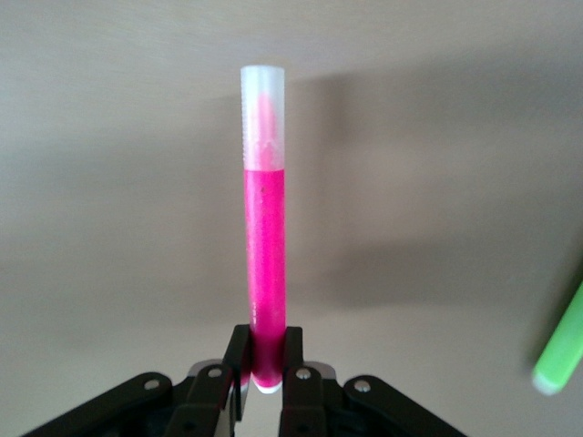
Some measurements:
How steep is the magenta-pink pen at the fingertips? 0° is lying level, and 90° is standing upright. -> 11°
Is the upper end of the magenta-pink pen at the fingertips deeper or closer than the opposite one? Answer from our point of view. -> Closer
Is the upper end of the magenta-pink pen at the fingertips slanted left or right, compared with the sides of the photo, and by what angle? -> 2° left
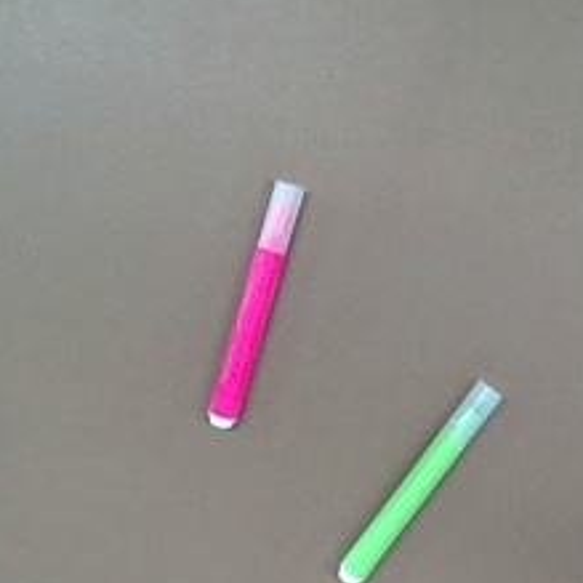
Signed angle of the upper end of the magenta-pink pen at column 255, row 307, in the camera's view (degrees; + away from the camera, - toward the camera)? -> -7
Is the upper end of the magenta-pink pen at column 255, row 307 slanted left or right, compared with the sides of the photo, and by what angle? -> 16° right
